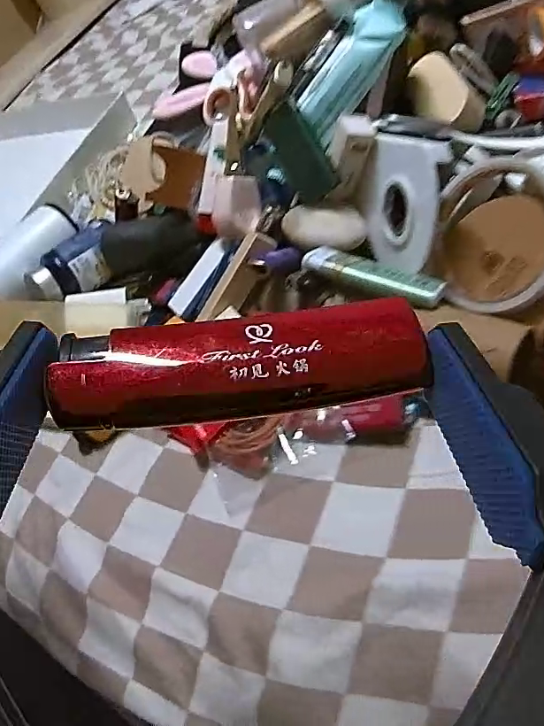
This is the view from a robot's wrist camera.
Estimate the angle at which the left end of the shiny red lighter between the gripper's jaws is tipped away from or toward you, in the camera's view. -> toward me by 1 deg
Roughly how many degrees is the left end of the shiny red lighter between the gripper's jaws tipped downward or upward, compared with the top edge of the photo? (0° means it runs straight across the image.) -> downward by 7 deg
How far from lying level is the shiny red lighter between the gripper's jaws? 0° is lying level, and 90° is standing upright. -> 21 deg
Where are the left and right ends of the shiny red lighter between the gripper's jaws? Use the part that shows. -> <45, 389> and <427, 340>
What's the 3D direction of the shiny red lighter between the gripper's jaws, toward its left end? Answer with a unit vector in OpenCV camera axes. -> x=-0.99, y=0.14, z=-0.09
